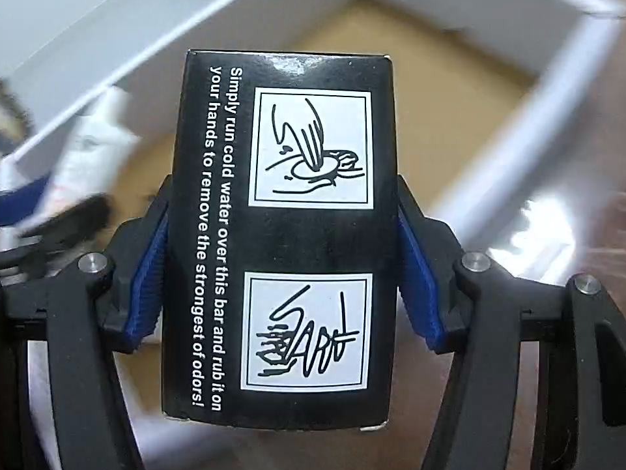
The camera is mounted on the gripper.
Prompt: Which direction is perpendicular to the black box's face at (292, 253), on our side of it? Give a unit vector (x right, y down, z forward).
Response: [0.06, -0.07, -1.00]

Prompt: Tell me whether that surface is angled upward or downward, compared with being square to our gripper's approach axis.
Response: up

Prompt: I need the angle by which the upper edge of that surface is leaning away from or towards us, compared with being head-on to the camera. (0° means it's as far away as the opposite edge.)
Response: 1 degree away

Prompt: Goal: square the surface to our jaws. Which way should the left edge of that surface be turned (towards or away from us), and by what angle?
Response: turn it 1 degree towards us

